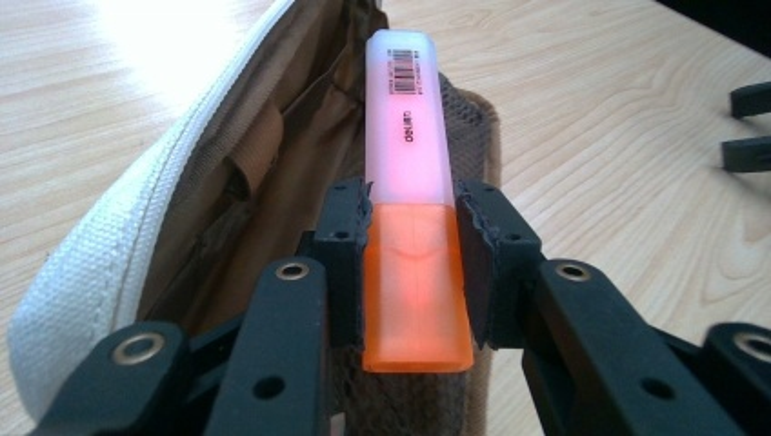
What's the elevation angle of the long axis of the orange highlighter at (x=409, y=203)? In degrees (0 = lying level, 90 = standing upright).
12 deg
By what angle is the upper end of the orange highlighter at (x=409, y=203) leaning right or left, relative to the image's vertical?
5 deg left
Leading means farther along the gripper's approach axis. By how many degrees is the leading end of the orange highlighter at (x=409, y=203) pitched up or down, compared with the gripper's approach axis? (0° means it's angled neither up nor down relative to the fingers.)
49 deg up
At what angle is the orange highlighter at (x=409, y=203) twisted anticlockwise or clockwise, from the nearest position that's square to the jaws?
4 deg anticlockwise
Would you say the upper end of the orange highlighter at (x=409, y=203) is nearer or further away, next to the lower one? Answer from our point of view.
further away
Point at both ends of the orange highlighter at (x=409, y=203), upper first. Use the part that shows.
(x=393, y=30) and (x=424, y=373)
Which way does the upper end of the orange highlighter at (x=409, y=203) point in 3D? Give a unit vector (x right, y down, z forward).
x=-0.06, y=-0.91, z=0.41
